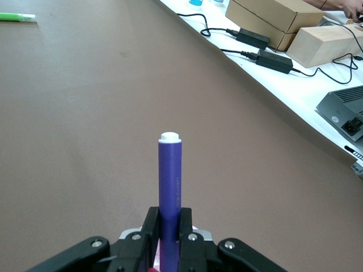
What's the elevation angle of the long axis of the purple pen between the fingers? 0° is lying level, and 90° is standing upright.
48°
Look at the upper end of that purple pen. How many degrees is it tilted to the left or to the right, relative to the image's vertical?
right by 1°
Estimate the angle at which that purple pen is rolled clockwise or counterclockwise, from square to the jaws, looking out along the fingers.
CW by 2°
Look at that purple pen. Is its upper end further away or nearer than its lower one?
nearer
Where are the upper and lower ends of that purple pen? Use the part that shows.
column 170, row 132 and column 169, row 271
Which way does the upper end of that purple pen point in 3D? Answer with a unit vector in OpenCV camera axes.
[0.02, -0.99, -0.12]
